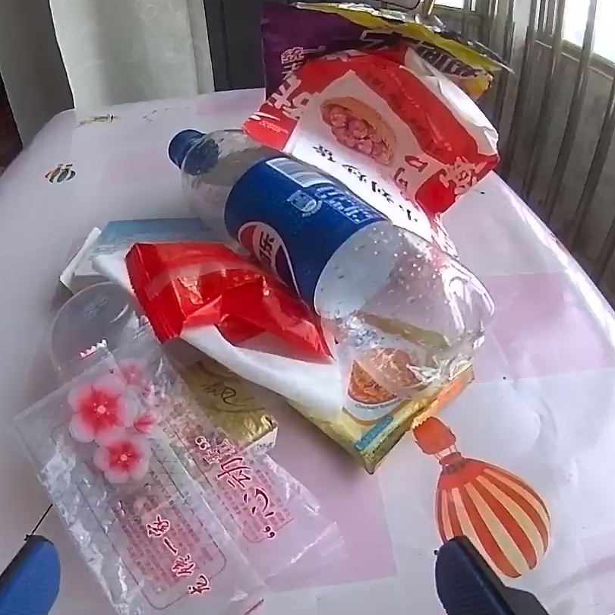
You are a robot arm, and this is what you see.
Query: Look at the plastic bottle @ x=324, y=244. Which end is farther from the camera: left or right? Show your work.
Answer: Ends: left x=174, y=136; right x=461, y=368
Axis, right to left (right, down, forward): x=-0.64, y=-0.61, z=0.47
Result: Left
